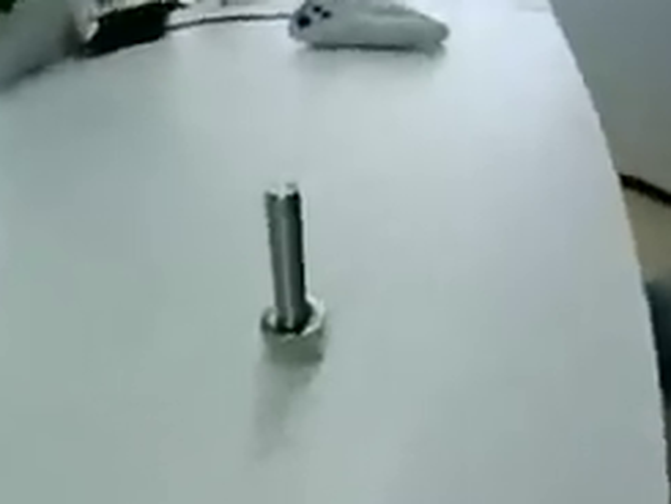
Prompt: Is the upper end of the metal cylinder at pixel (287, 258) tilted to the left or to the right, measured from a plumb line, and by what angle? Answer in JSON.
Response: {"direction": "right", "degrees": 1}

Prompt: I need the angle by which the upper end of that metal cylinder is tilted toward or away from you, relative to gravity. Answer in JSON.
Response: {"direction": "none", "degrees": 0}

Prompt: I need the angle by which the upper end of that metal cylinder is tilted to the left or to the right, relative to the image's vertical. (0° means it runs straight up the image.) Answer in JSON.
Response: {"direction": "left", "degrees": 4}

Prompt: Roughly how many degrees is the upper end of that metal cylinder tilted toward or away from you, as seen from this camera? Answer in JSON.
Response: {"direction": "toward", "degrees": 35}

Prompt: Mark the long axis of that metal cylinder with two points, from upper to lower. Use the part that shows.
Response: (282, 185) and (292, 333)

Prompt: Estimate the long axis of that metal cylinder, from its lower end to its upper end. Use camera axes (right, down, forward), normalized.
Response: [0.01, -0.83, -0.56]

